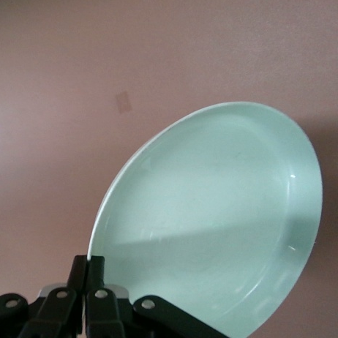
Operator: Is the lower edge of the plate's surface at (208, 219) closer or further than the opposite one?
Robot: Further.
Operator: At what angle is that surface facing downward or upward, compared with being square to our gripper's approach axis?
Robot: Down by 10 degrees.
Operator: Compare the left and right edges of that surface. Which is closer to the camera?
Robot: Left.
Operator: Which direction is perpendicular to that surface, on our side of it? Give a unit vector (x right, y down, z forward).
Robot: x=0.43, y=0.26, z=-0.87
